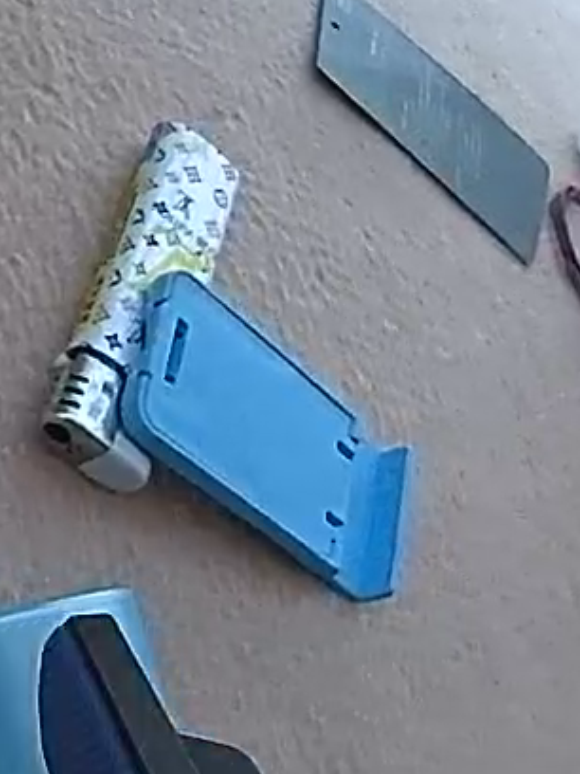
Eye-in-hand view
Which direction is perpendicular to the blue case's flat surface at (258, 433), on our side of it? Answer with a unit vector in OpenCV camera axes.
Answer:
x=0.79, y=-0.26, z=-0.56
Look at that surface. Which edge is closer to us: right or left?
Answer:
the left edge
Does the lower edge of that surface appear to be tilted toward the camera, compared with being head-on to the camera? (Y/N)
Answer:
Y
